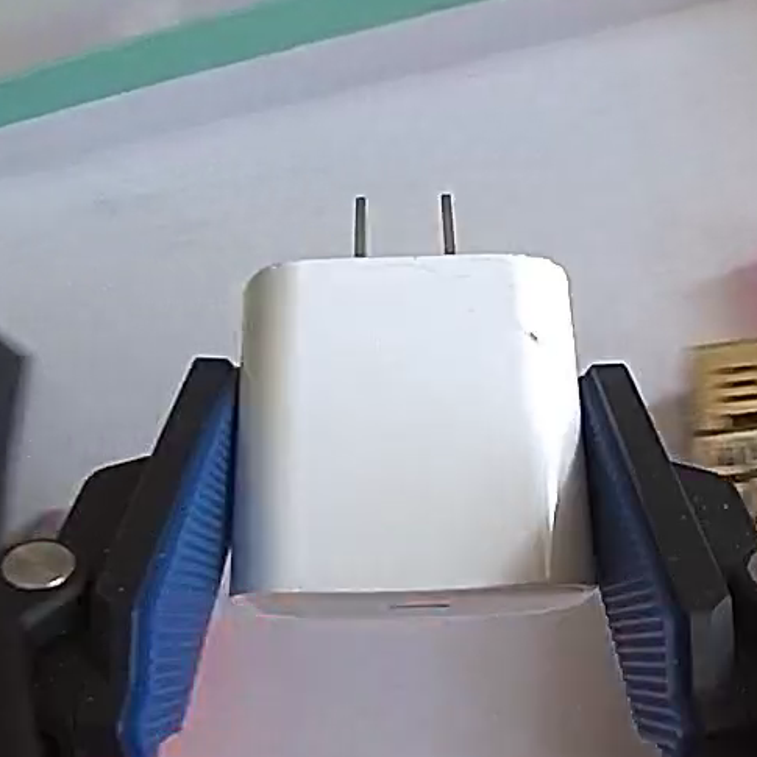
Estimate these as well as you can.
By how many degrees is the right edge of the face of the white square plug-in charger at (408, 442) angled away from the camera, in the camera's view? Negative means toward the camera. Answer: -1
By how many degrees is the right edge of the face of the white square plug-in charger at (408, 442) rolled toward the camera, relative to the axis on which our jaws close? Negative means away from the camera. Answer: 2
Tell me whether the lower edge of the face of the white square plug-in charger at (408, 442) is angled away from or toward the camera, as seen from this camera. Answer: toward
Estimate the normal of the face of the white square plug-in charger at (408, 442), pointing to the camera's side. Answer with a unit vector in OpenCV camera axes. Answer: [-0.05, -0.33, -0.94]
